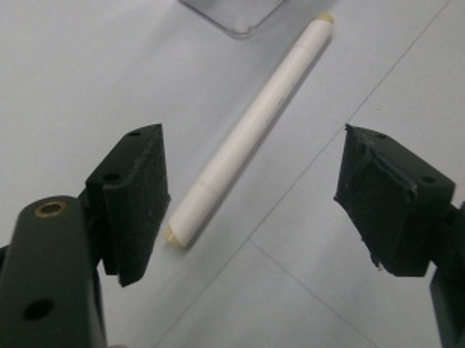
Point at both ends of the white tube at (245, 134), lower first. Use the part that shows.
(170, 242) and (329, 14)
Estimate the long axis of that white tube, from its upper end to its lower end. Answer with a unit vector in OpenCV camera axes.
(-0.54, 0.80, -0.27)
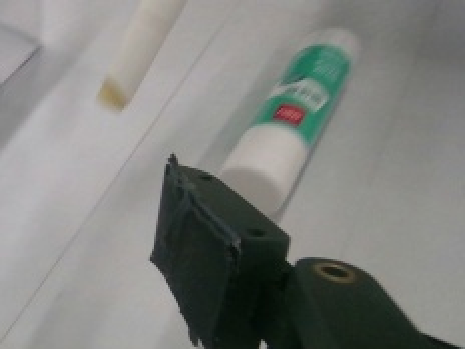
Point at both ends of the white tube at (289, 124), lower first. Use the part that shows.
(243, 203) and (344, 30)
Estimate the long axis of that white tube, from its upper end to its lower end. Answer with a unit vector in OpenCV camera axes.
(-0.37, 0.66, -0.65)
